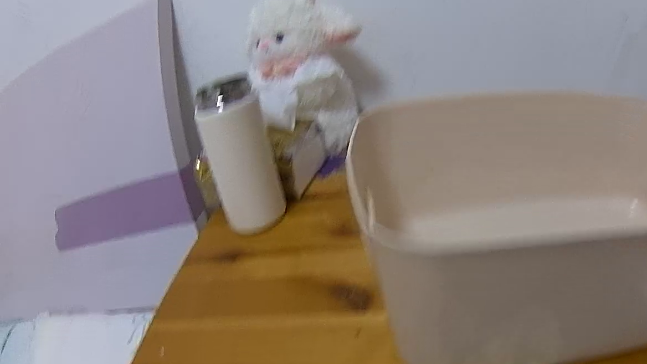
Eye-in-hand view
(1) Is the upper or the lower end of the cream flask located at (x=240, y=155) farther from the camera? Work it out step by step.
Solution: Ends: upper (x=220, y=80); lower (x=263, y=230)
Axis, lower to upper (right, down, forward): (-0.20, -0.87, -0.44)
Result: lower
